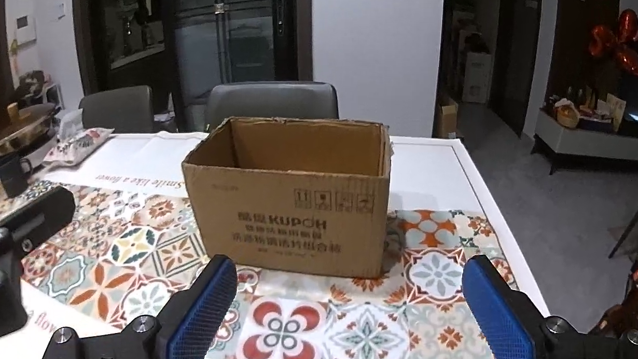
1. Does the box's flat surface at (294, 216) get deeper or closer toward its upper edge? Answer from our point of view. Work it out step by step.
Normal (right, down, forward): [-0.18, 0.53, -0.83]
Result: closer
